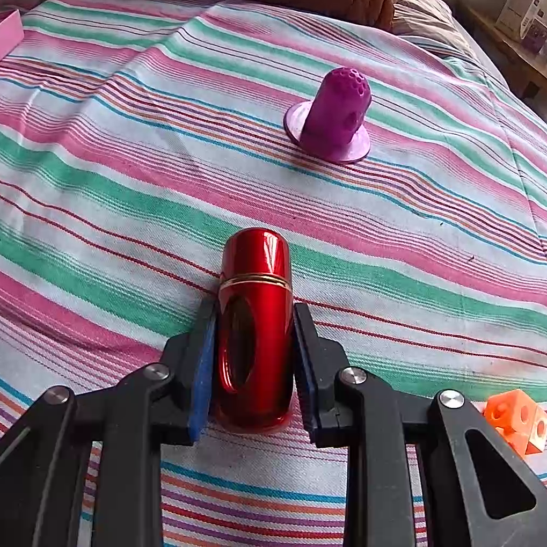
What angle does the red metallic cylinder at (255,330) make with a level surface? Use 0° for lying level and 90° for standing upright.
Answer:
6 degrees.
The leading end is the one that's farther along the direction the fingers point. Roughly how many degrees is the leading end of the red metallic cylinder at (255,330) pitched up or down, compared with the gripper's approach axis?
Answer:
47 degrees up.
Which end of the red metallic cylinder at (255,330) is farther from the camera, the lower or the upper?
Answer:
Upper.
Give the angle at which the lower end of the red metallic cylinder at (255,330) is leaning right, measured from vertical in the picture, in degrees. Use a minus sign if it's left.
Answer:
-2
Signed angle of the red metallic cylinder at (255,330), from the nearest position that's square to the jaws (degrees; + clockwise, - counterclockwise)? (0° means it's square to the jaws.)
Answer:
3
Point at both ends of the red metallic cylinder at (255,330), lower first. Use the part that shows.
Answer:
(250,432) and (258,227)
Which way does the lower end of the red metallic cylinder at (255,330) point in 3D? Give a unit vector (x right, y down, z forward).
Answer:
x=-0.01, y=0.94, z=-0.34
